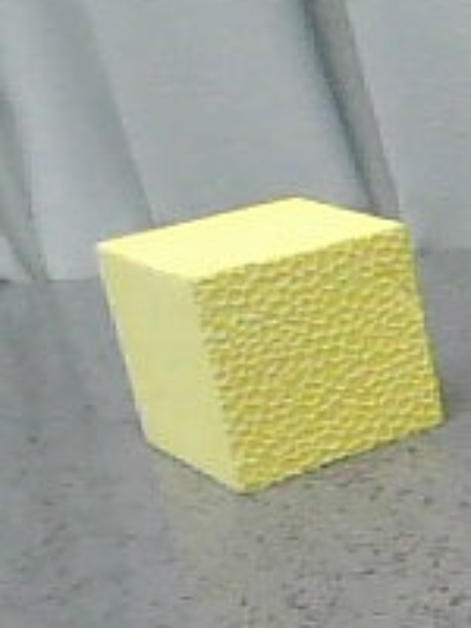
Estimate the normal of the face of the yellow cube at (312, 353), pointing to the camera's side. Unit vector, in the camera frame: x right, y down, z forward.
(0.40, 0.17, -0.90)

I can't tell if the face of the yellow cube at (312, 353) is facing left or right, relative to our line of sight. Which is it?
Right.

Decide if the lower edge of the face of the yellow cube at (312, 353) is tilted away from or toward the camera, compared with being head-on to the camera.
Away from the camera.

